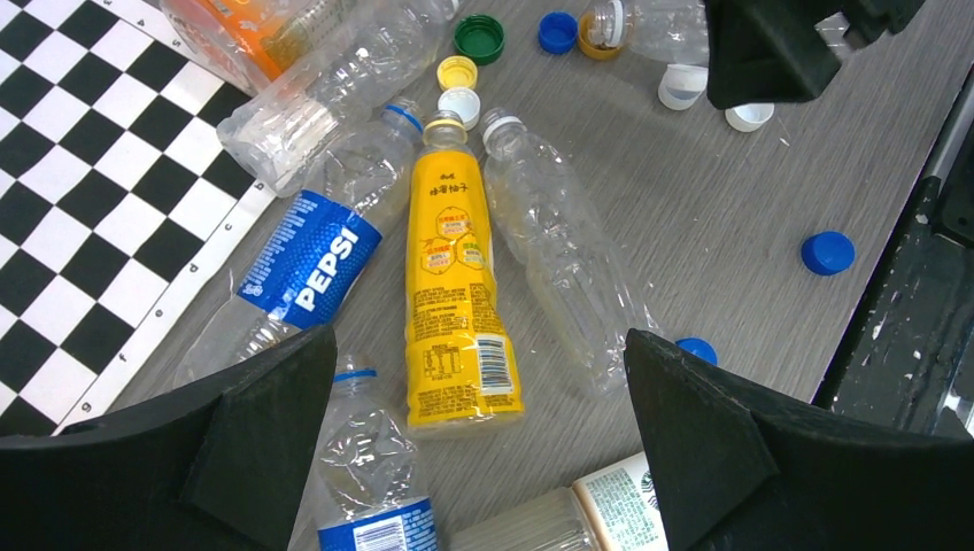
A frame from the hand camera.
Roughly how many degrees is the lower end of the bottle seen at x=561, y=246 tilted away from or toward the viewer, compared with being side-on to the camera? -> toward by 27°
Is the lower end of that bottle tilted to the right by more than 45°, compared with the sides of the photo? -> no
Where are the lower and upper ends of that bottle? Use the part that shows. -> x=626, y=385 and x=495, y=108
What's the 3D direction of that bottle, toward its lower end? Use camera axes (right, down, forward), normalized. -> (0.32, 0.84, -0.43)
